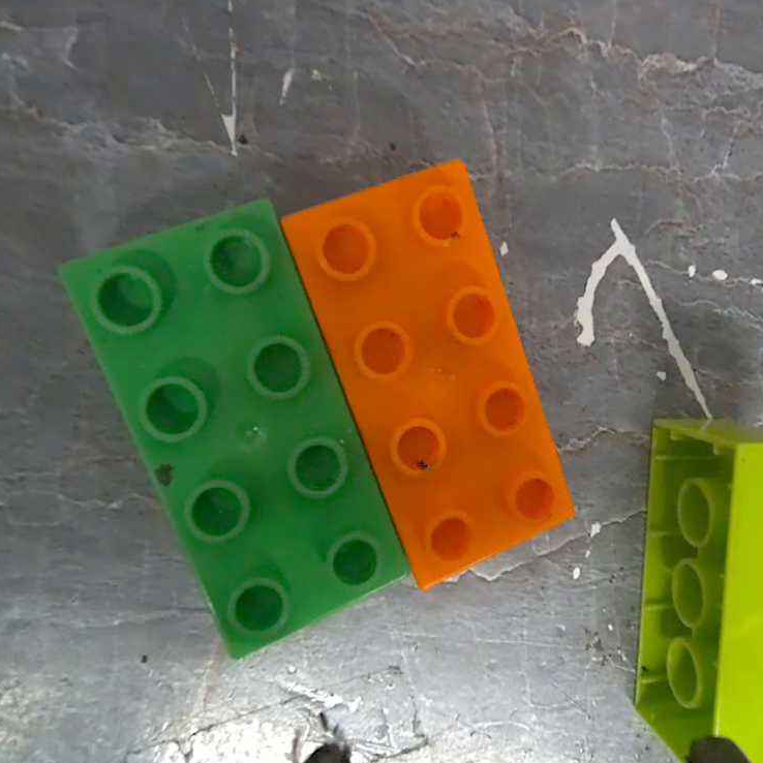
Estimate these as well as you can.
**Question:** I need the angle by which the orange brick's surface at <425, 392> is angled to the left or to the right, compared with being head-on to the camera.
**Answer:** 9 degrees right

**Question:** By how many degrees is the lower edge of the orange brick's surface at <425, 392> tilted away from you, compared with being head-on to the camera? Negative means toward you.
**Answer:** 5

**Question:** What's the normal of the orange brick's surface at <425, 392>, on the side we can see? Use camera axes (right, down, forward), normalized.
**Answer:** (0.09, 0.07, -0.99)

